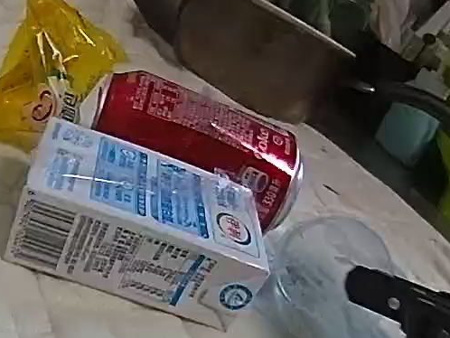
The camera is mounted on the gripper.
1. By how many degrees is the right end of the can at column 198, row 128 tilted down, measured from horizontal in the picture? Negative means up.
21
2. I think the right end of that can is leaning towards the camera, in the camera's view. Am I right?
No.
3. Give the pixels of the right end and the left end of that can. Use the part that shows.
column 306, row 174 and column 87, row 89
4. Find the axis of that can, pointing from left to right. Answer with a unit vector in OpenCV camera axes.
x=0.91, y=0.34, z=0.23
